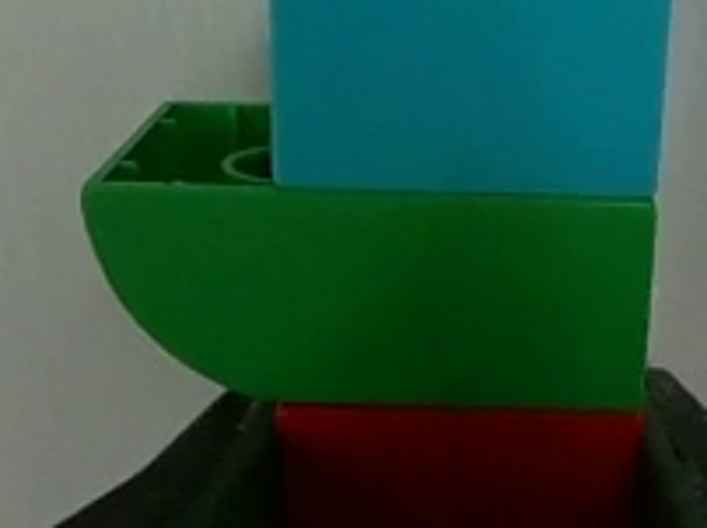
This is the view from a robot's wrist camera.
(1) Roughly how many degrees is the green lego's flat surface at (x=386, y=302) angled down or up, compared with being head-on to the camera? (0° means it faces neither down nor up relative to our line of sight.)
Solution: down by 24°
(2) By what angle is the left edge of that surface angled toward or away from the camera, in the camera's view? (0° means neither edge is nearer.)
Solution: away by 5°
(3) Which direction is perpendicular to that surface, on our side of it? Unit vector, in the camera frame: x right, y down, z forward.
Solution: x=-0.10, y=0.38, z=-0.92
